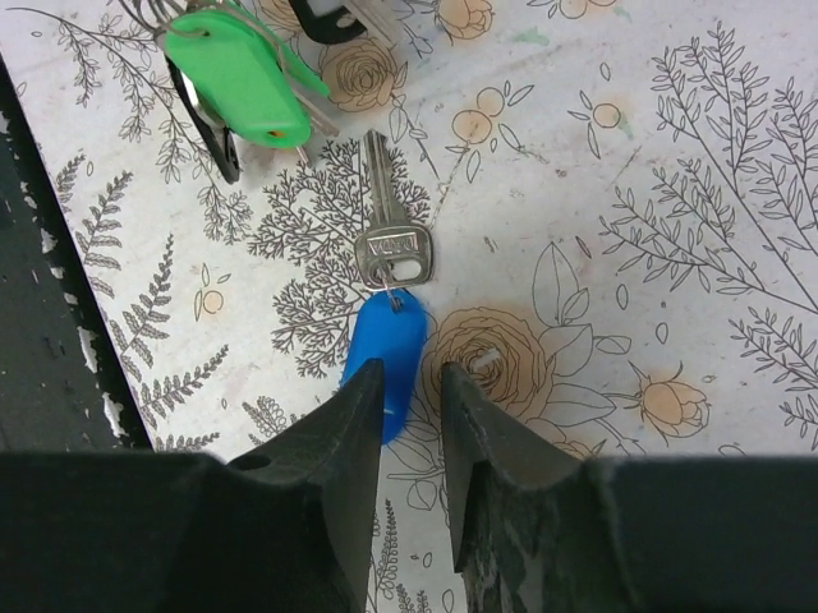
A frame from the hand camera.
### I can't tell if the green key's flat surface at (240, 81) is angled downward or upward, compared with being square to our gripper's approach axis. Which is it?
down

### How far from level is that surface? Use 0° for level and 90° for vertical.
73°

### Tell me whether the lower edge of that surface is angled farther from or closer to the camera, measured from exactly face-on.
farther

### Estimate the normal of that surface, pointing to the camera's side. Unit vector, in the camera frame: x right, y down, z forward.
(0.02, 0.92, -0.39)

